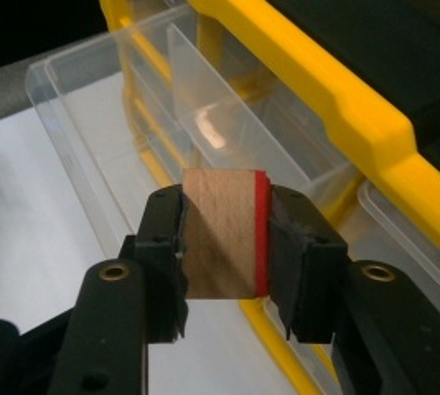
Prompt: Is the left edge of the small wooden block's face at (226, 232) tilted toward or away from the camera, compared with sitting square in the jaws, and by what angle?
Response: 6° away from the camera

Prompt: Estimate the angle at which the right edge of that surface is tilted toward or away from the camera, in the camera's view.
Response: 0°

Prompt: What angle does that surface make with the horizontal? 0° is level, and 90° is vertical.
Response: 28°

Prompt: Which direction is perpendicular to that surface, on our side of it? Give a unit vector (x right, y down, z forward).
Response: [-0.01, -0.03, -1.00]

